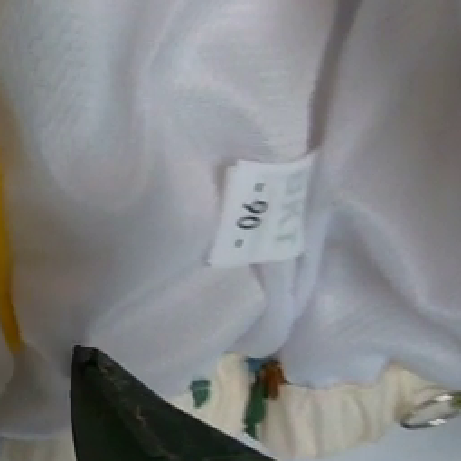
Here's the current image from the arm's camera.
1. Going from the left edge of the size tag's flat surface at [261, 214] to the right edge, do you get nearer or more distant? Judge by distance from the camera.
more distant
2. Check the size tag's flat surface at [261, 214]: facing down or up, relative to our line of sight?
down
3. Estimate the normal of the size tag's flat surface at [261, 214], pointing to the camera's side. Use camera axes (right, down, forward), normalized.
(0.56, 0.47, -0.68)
